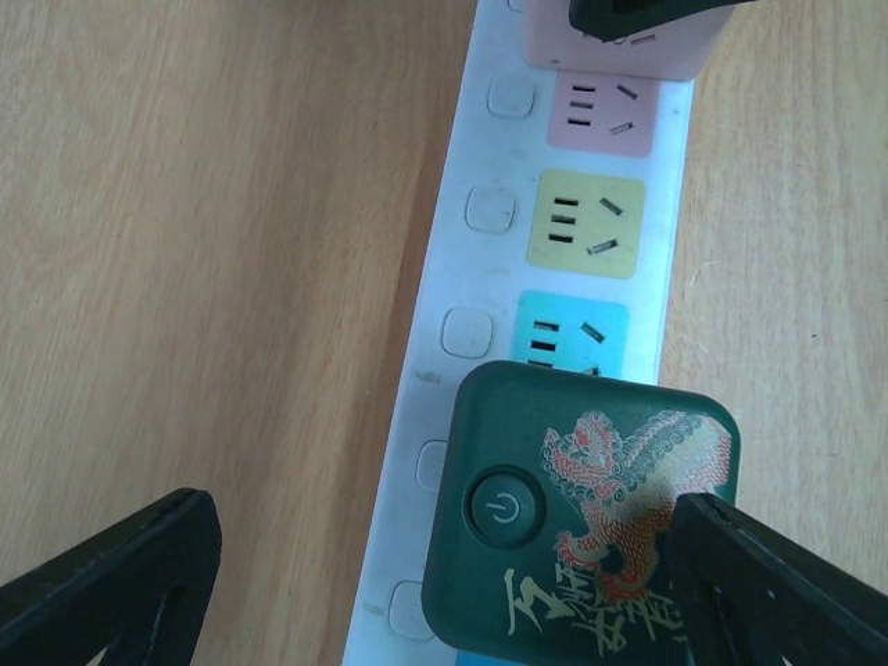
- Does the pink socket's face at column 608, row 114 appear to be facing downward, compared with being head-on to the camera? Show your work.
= Normal (right, down, forward): (-0.09, -0.18, -0.98)
Result: no
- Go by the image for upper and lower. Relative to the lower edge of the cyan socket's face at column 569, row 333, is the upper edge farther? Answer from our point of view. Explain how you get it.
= Normal (right, down, forward): (-0.10, -0.18, -0.98)
Result: yes
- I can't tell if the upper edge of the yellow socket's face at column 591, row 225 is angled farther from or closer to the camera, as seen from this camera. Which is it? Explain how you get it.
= Normal (right, down, forward): (-0.09, -0.18, -0.98)
Result: farther from the camera
